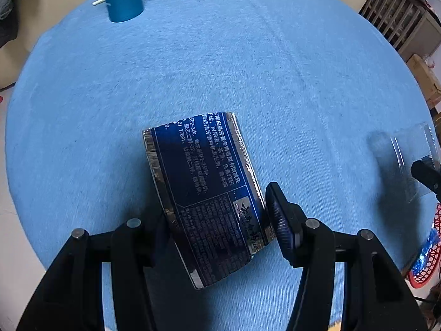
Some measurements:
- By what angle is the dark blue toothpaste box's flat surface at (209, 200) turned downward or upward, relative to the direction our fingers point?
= 32° upward
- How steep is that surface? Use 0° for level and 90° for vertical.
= 17°
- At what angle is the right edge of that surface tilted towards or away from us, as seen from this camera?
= 15° away from us
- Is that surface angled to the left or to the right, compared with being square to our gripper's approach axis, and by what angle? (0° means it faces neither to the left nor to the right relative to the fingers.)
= 20° to the right
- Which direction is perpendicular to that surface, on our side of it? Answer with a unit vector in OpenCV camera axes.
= x=0.31, y=-0.12, z=-0.94
